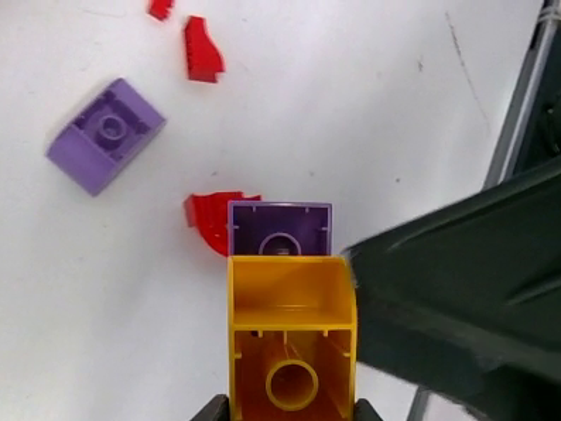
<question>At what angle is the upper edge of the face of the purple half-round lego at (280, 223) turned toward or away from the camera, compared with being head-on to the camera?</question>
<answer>toward by 6°</answer>
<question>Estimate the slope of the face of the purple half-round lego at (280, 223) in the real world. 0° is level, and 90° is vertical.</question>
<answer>28°</answer>
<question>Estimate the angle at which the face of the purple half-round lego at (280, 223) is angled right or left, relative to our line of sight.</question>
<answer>right by 4°</answer>
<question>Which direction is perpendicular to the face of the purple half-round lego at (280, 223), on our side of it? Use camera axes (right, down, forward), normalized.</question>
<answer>x=0.08, y=0.07, z=-0.99</answer>
